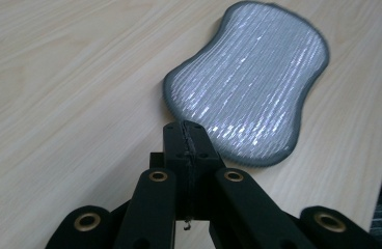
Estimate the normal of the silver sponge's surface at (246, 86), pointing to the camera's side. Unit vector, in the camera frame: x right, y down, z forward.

x=0.23, y=-0.44, z=-0.87

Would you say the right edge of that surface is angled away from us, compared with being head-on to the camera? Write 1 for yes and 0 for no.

1

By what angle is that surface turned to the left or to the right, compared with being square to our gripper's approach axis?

9 degrees to the right

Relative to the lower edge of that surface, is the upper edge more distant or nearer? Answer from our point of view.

more distant

